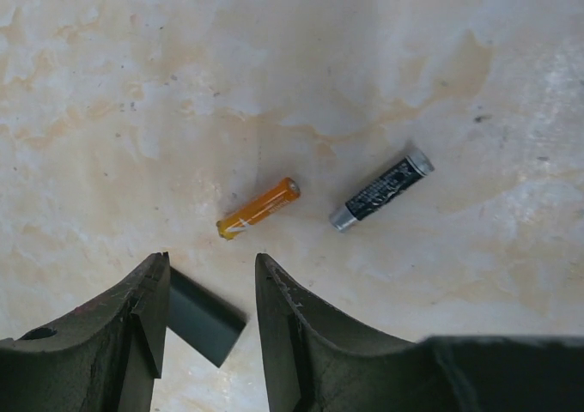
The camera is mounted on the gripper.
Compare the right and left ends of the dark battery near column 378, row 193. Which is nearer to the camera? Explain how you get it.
Ends: right column 426, row 157; left column 334, row 226
Axis, left to right (right, down, forward): x=0.68, y=-0.59, z=-0.44
Result: the right end
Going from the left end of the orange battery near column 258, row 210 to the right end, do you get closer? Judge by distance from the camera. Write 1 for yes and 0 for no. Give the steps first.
Ends: right column 297, row 185; left column 219, row 234
Axis, left to right (right, down, forward): x=0.79, y=-0.47, z=-0.40
Result: 1
